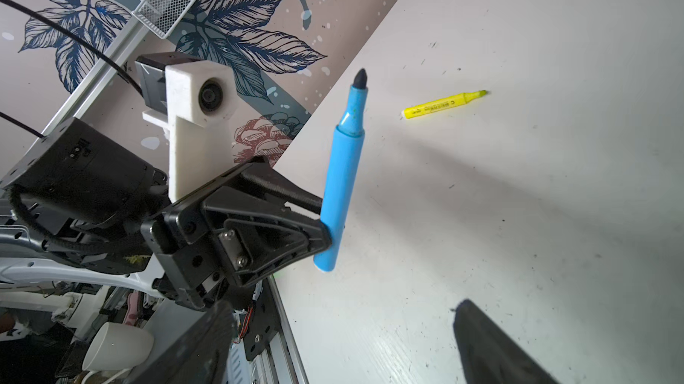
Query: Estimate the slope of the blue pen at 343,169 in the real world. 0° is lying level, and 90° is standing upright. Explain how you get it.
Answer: Ends: upper 359,68; lower 326,271
Axis, lower to upper (right, down, forward): (0.14, -0.79, -0.59)
Up: (-0.63, -0.44, -0.64)
Result: 40 degrees
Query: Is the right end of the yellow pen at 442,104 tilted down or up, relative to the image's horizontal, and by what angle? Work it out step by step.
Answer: Ends: right 487,92; left 402,115
Result: 15 degrees up
